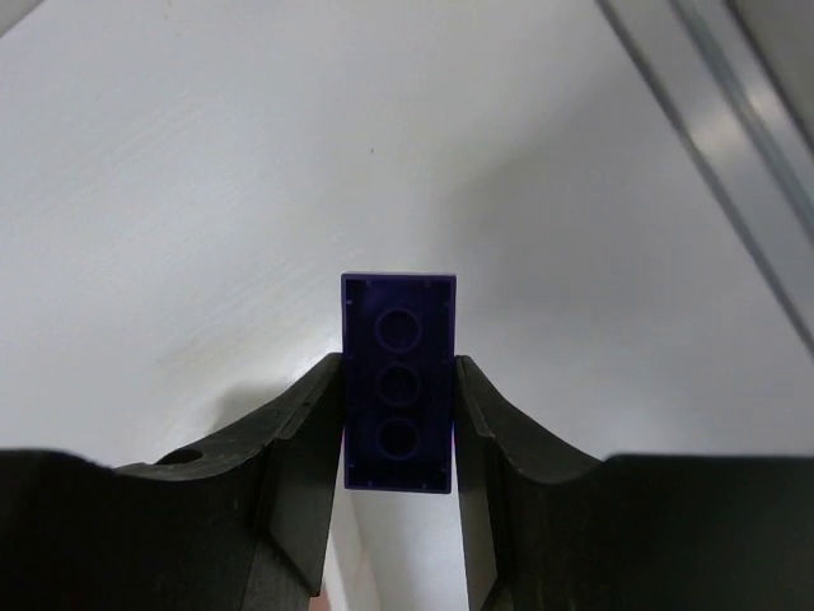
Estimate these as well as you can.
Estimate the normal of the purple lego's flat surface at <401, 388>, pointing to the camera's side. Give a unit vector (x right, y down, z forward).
x=-0.09, y=0.03, z=-0.99
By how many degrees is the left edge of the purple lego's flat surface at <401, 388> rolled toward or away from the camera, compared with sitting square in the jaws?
away by 4°
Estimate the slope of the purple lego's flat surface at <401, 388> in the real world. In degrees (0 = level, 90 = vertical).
6°
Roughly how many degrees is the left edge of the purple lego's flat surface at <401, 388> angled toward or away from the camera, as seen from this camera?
away by 6°
